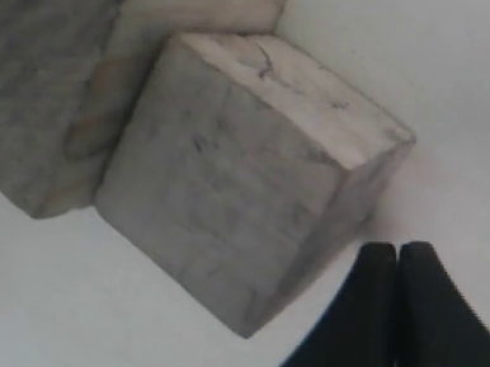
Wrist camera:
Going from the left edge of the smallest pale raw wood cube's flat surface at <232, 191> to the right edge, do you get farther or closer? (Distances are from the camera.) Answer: closer
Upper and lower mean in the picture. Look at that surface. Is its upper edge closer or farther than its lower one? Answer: closer
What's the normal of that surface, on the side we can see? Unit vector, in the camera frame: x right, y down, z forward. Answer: x=-0.52, y=0.20, z=-0.83
